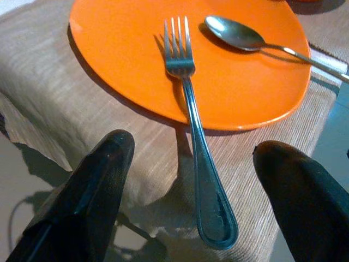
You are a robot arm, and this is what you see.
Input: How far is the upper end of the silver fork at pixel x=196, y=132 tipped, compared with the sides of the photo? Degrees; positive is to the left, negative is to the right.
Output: 13
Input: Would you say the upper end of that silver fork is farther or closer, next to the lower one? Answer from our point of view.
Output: farther
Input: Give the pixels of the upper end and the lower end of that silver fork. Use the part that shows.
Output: x=170, y=18 and x=223, y=249
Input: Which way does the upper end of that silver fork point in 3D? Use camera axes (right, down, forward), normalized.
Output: x=-0.14, y=-0.82, z=0.55
